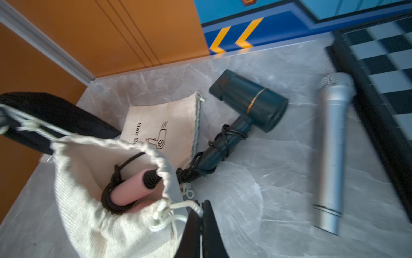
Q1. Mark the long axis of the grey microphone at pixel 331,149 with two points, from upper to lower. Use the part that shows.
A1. 334,73 and 328,231

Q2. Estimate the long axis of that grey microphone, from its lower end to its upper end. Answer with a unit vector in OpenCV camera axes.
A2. x=0.31, y=-0.90, z=0.30

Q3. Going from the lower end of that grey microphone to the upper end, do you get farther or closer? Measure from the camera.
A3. farther

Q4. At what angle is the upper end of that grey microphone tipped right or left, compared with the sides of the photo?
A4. right by 2°

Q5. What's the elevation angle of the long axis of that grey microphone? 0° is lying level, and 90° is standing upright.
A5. 4°

